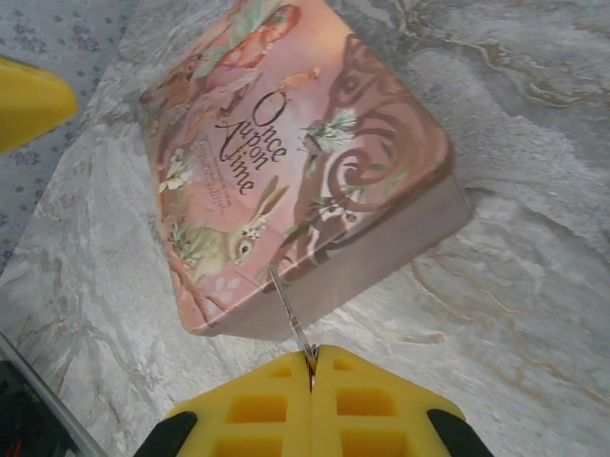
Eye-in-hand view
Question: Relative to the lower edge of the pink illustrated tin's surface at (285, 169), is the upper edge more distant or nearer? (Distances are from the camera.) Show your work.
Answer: Normal (right, down, forward): [-0.52, -0.33, -0.79]
Result: More distant

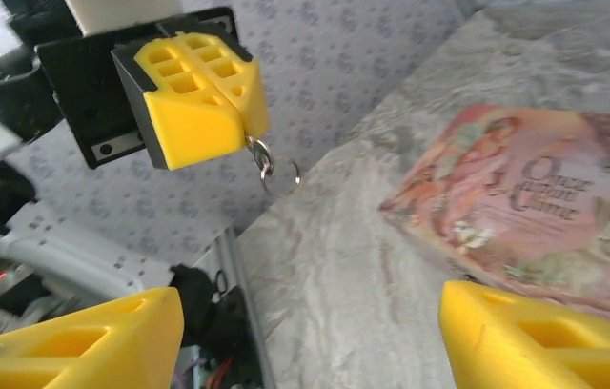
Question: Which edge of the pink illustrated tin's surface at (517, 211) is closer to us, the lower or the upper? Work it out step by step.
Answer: Normal (right, down, forward): [-0.62, -0.61, -0.49]
Result: The lower edge

